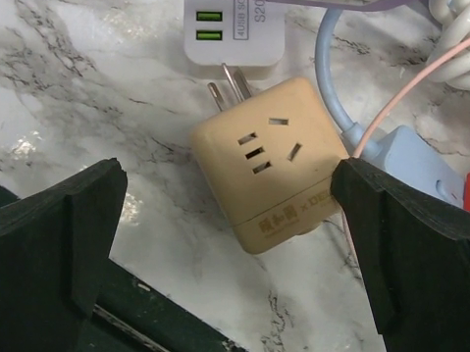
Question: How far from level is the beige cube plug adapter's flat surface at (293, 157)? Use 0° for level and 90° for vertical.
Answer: 1°

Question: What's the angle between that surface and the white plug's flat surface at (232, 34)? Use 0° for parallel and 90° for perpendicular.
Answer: 2°

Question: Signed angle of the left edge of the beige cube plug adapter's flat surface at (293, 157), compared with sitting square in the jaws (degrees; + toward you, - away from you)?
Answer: 4

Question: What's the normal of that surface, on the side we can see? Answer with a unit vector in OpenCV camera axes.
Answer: (0.04, 0.04, -1.00)

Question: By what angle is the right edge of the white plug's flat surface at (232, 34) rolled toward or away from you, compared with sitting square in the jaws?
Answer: away by 3°

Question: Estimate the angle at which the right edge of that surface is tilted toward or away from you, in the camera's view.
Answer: away by 1°

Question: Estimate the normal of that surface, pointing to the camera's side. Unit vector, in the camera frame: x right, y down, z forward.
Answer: (0.02, 0.08, -1.00)

